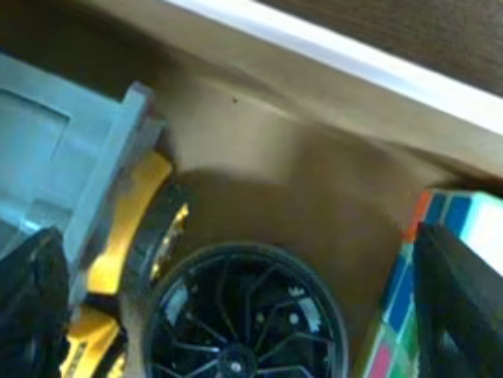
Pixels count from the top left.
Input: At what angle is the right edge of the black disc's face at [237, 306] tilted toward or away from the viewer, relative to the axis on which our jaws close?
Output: 0 degrees
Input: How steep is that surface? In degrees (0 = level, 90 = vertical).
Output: 6 degrees
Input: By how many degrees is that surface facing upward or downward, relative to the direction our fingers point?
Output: 41 degrees up
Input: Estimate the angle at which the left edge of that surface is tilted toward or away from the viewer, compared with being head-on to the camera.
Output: 1 degree toward
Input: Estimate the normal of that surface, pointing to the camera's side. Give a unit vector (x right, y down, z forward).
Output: (0.04, -0.04, -1.00)
